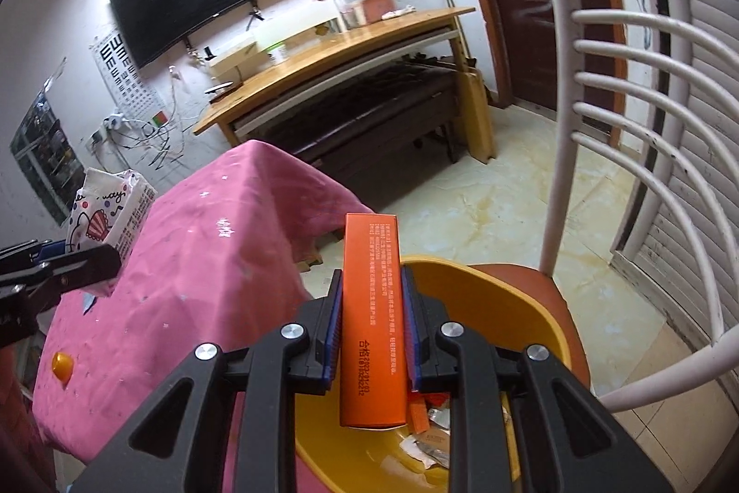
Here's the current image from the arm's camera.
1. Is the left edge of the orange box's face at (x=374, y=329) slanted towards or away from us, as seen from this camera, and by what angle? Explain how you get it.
Normal (right, down, forward): [0.05, -0.54, -0.84]
Result: 4° towards.
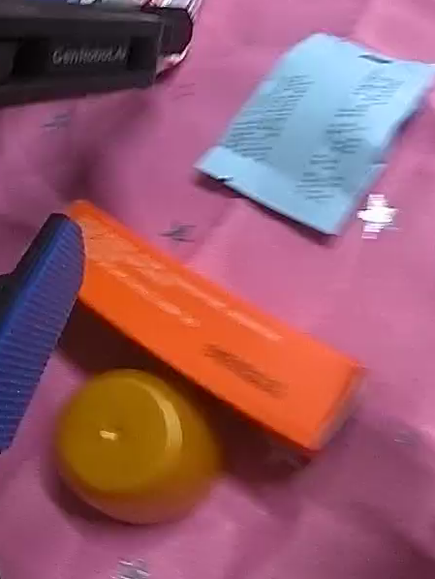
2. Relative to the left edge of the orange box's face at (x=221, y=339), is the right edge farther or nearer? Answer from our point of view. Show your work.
Normal (right, down, forward): [-0.20, -0.40, -0.89]
Result: Nearer.
